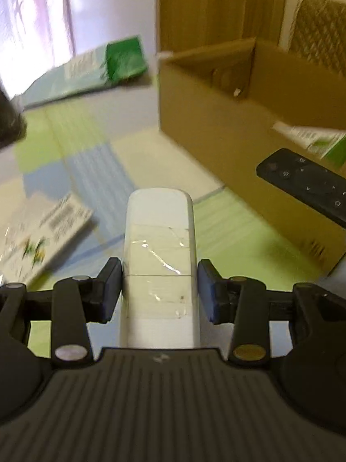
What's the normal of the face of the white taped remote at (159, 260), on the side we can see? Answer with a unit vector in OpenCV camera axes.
(0.03, -0.45, -0.89)
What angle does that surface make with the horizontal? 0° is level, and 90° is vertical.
9°
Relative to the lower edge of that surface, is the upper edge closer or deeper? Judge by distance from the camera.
deeper
